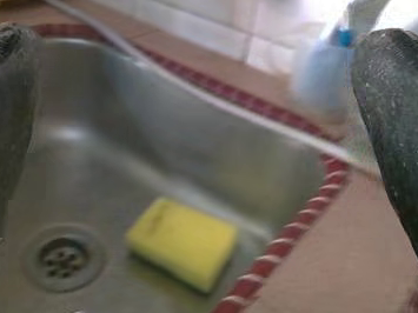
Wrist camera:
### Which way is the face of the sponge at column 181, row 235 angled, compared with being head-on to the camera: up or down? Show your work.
Normal (right, down, forward): x=0.07, y=-0.76, z=-0.65
Result: Up

